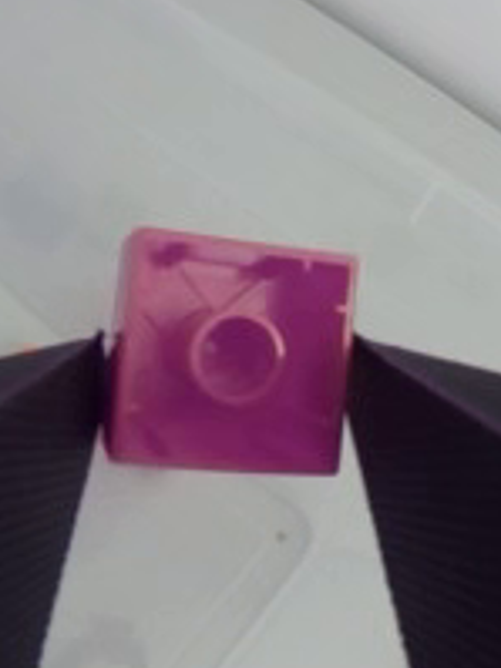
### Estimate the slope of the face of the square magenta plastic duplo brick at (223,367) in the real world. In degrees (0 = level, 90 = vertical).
31°

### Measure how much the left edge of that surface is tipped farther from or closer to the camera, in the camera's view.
4° closer

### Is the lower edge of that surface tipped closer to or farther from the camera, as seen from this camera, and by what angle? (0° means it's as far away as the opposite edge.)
4° farther

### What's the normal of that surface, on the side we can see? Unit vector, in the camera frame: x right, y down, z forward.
[0.10, 0.03, -0.99]

